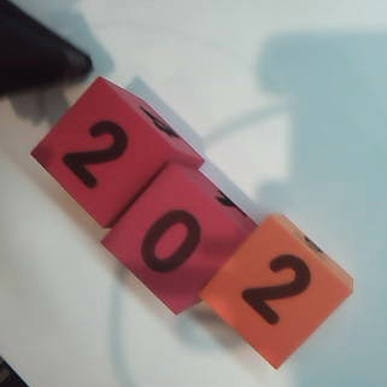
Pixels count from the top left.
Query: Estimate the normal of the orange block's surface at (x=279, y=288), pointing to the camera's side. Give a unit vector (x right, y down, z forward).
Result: x=-0.28, y=-0.03, z=-0.96
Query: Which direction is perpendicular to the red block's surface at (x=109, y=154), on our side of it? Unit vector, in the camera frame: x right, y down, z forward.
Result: x=-0.29, y=-0.04, z=-0.95
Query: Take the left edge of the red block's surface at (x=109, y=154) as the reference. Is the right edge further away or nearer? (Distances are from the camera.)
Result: Nearer
